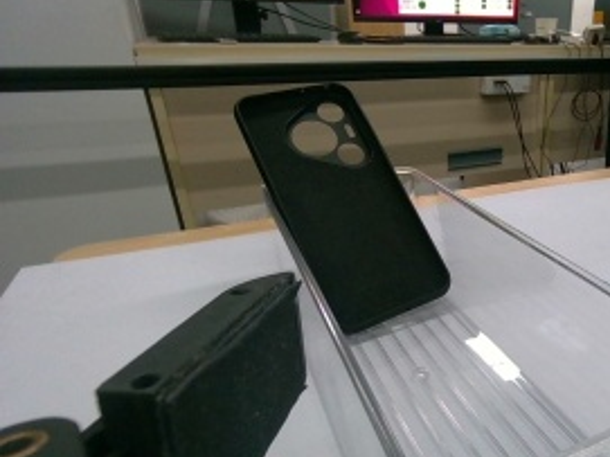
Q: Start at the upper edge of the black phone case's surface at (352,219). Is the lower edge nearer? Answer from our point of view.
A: yes
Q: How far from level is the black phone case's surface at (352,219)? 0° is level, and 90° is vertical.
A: 44°
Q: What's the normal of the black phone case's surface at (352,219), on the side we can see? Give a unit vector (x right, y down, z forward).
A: [0.06, -0.45, -0.89]
